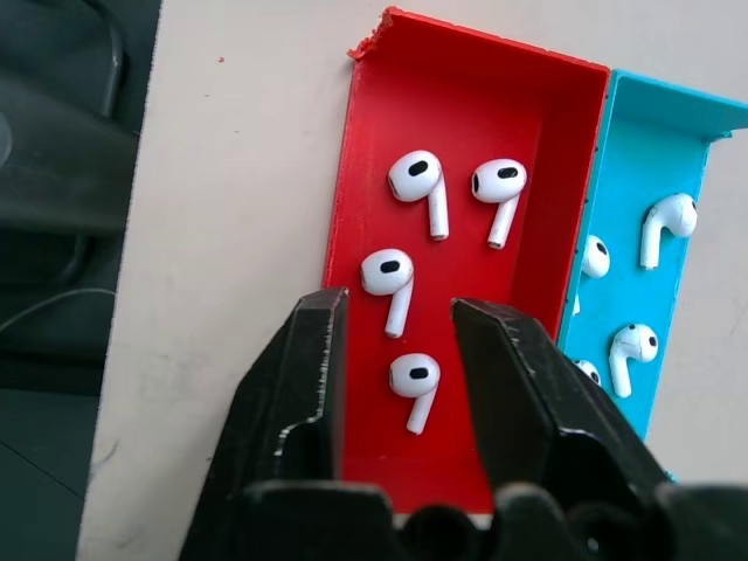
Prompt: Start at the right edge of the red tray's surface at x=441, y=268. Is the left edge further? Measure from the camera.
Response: no

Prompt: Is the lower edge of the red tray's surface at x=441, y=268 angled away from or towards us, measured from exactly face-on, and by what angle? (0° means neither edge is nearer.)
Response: 6 deg away

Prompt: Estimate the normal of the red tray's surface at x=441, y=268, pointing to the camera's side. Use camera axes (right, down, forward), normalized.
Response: (0.18, 0.13, -0.98)

